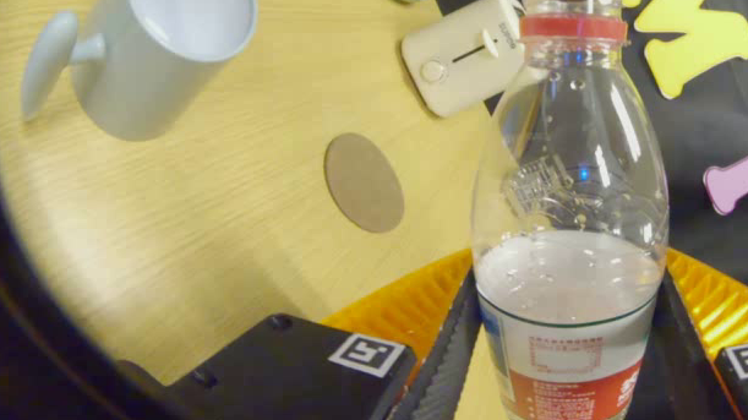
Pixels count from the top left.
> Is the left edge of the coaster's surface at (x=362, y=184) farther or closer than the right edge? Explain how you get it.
Normal (right, down, forward): (0.72, -0.31, -0.62)
Result: closer
